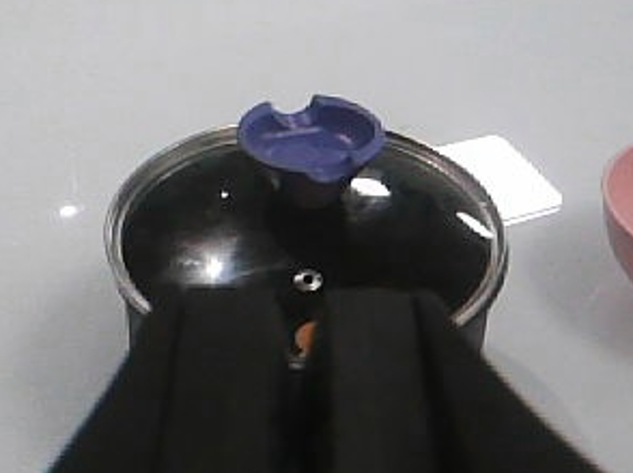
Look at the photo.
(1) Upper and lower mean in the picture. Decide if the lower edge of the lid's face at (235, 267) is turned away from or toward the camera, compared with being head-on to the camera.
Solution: Toward the camera
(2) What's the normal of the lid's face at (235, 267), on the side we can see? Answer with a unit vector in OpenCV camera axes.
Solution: (-0.06, -0.82, -0.57)
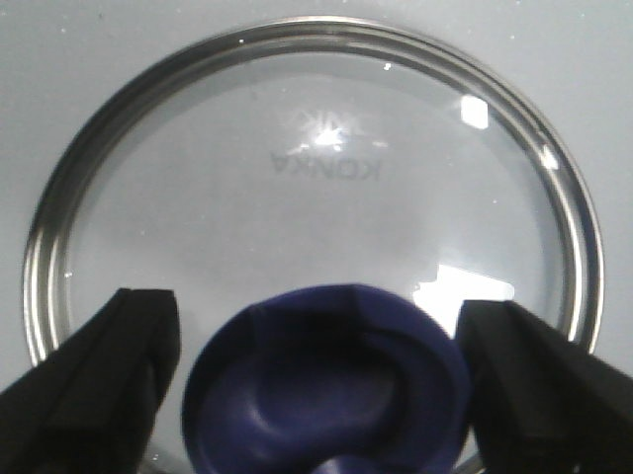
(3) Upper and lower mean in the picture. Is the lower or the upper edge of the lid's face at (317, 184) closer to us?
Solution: The upper edge
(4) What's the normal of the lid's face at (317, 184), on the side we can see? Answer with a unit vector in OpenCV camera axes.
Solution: (0.04, 0.25, -0.97)
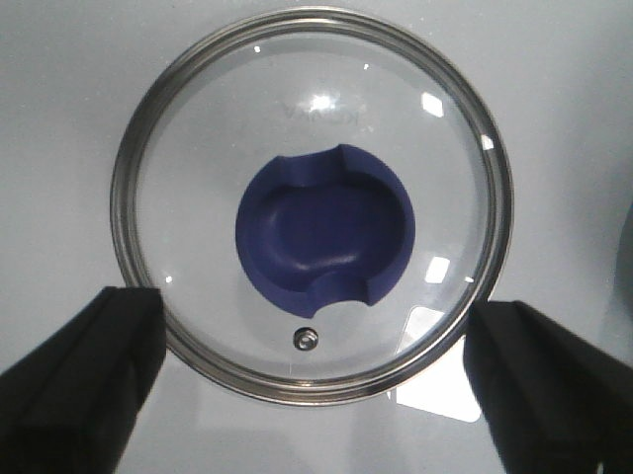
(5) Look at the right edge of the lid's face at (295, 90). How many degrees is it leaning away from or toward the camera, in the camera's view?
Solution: 1 degree away from the camera
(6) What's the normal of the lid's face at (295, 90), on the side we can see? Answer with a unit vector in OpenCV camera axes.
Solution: (0.06, 0.13, -0.99)
